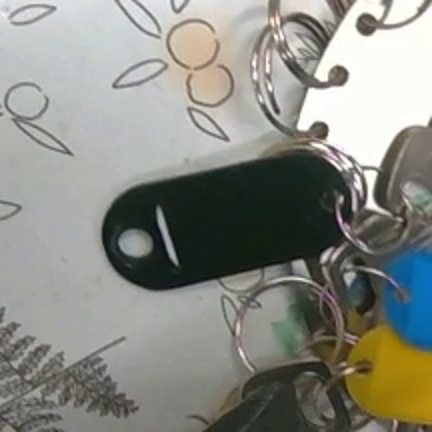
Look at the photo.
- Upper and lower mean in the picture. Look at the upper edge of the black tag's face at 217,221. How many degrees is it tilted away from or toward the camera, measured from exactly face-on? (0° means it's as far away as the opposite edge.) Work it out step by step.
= Normal (right, down, forward): x=-0.03, y=0.20, z=-0.98
Result: 12 degrees toward
